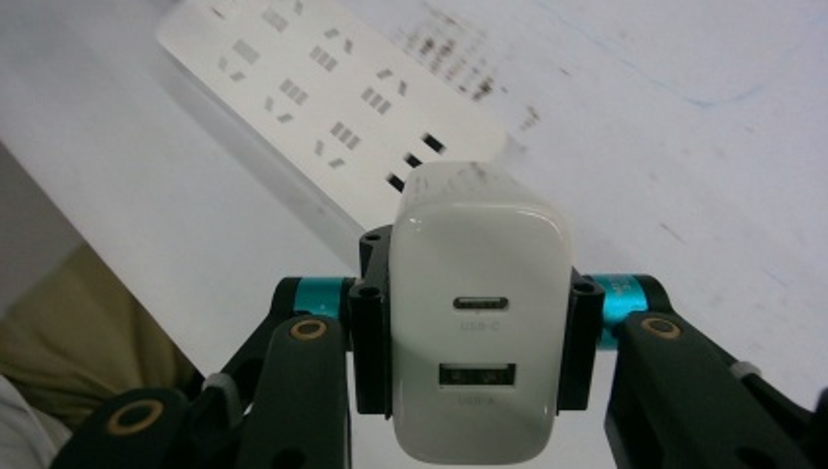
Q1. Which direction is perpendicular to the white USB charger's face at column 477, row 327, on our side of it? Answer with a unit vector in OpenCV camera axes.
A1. x=-0.03, y=0.27, z=-0.96

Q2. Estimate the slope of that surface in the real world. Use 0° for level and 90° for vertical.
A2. 25 degrees

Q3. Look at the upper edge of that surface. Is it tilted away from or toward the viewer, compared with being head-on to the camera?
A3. Toward the viewer

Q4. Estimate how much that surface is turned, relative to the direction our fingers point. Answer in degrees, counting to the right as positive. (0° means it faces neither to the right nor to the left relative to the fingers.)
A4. -2

